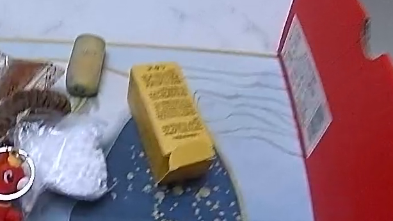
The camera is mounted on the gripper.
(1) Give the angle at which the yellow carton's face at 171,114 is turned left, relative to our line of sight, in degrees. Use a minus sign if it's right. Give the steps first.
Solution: Normal (right, down, forward): [0.19, -0.65, -0.74]
Result: -11
